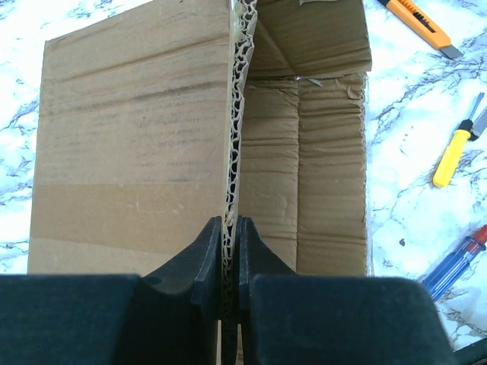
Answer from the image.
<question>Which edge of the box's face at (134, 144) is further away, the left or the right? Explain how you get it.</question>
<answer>Normal (right, down, forward): x=-0.47, y=-0.11, z=-0.87
Result: left</answer>
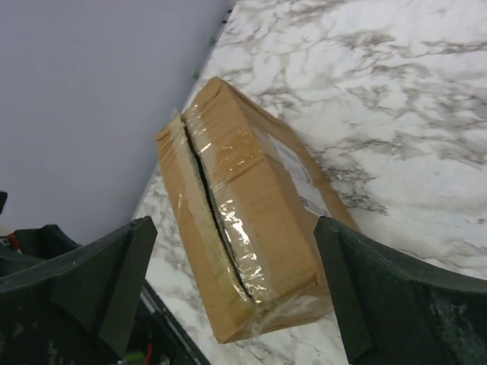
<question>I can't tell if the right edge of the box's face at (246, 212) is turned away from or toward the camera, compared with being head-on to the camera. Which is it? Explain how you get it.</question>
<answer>Normal (right, down, forward): x=-0.51, y=-0.32, z=-0.80
Result: toward</answer>
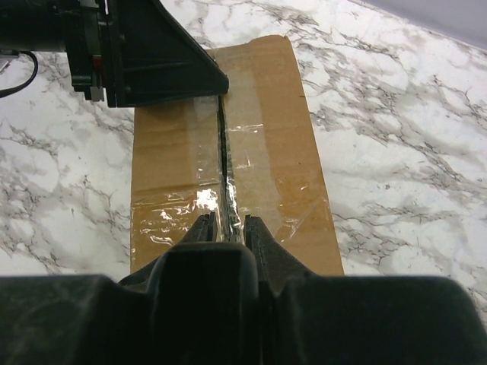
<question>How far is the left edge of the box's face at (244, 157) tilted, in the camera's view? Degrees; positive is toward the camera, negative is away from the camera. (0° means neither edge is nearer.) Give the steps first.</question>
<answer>Normal (right, down, forward): x=-0.03, y=-0.26, z=-0.96
Result: -2</answer>
